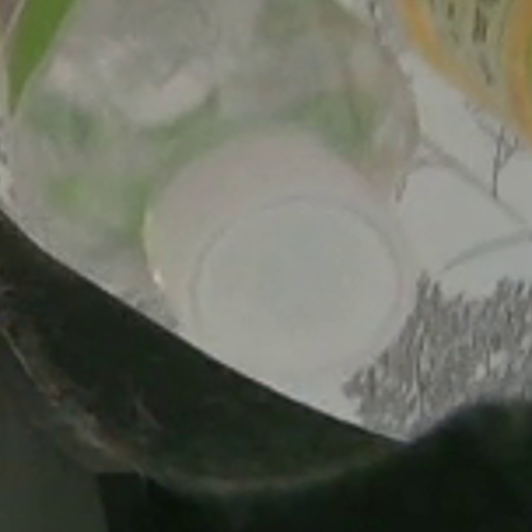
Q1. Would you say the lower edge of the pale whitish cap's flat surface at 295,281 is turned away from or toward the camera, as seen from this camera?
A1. away

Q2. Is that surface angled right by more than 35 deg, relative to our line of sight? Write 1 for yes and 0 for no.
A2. 0

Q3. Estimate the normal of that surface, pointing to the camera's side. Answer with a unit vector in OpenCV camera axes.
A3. (0.20, 0.46, -0.87)

